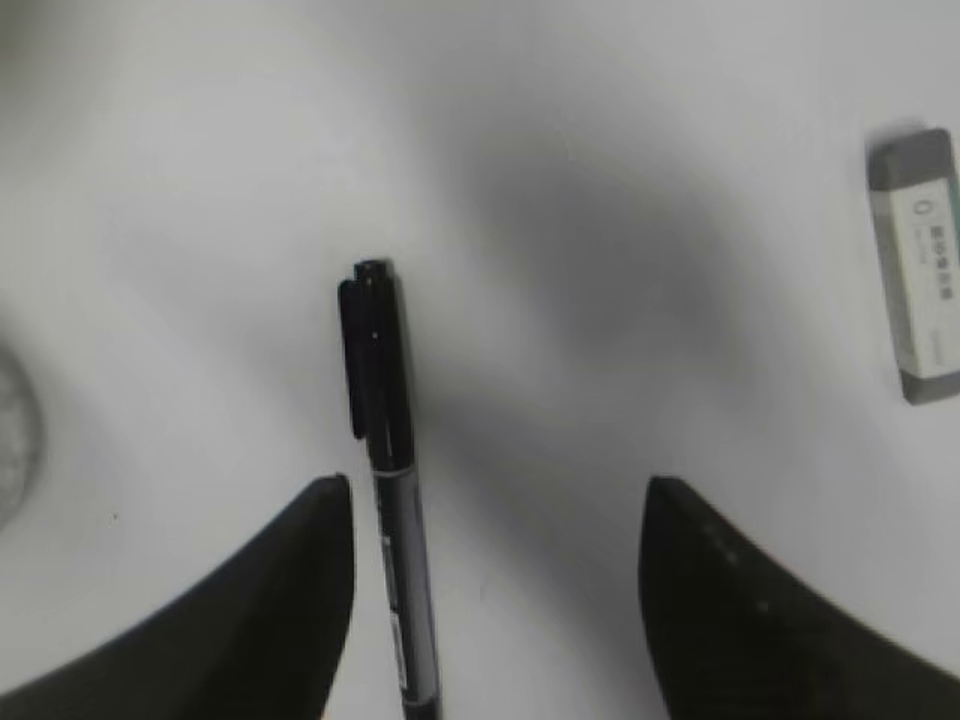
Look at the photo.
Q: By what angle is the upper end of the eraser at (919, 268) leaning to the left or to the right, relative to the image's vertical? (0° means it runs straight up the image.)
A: 5 degrees to the left
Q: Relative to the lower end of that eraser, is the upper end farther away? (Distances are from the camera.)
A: no
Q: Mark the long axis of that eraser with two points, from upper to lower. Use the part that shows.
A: (906, 133) and (931, 402)
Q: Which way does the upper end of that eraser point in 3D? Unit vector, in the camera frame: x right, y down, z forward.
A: x=-0.22, y=-0.94, z=-0.25
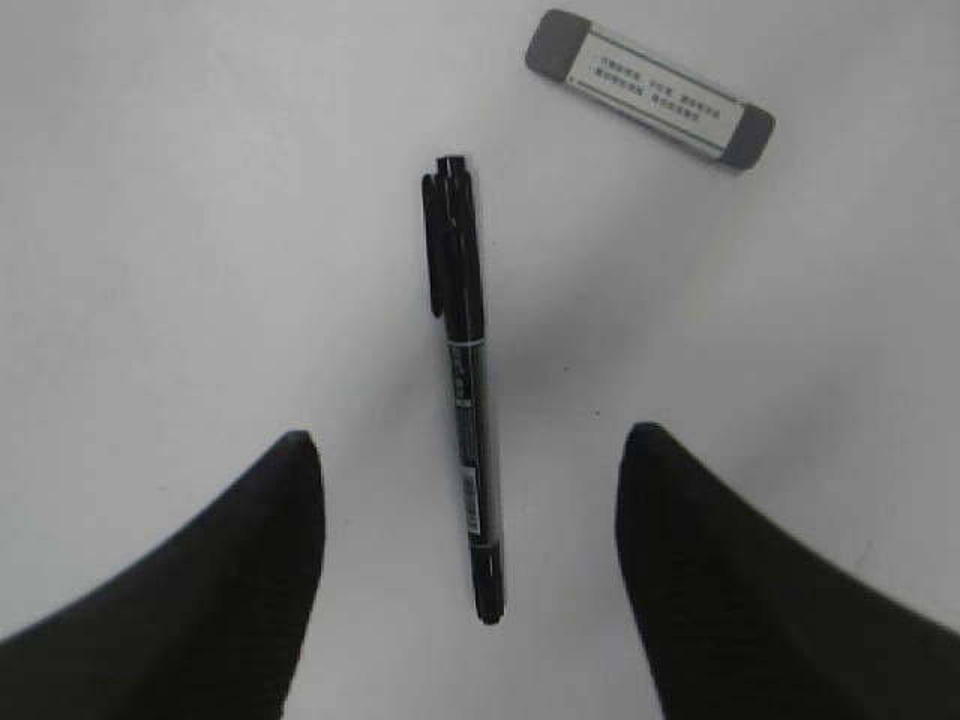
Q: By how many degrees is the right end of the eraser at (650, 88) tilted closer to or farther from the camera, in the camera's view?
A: 11 degrees farther from the camera
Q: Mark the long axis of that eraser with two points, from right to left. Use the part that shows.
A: (764, 149) and (538, 28)
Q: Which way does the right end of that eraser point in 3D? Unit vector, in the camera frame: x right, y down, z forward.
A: x=0.90, y=0.42, z=0.15
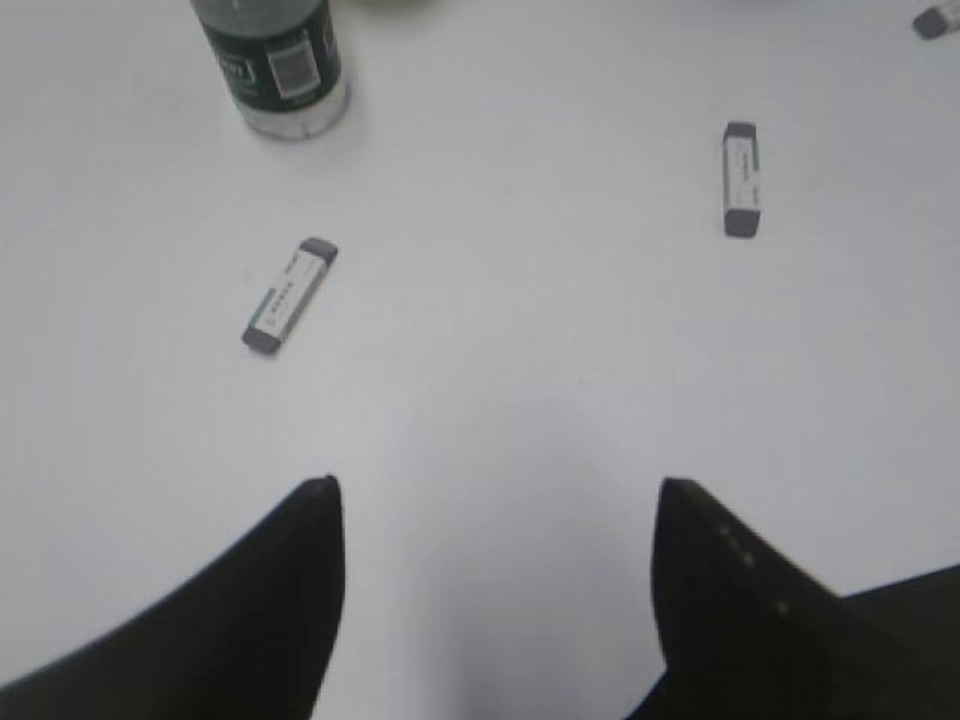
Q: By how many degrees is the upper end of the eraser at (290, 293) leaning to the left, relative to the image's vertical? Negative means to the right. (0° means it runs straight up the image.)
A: -32
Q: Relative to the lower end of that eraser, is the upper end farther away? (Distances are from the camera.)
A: yes
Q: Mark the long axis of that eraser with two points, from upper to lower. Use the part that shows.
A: (325, 239) and (255, 349)
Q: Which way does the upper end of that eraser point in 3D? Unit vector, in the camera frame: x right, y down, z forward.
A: x=0.41, y=-0.84, z=0.35
